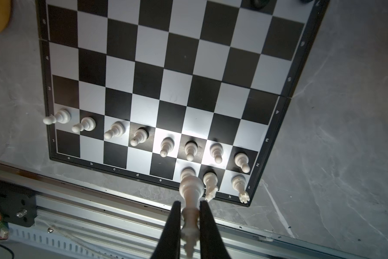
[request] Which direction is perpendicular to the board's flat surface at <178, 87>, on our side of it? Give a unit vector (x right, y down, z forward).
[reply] [-0.04, 0.31, -0.95]
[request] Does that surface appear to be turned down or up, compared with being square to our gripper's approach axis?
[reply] Up.
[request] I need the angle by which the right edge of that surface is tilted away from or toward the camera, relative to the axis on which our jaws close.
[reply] Toward by 4 degrees.
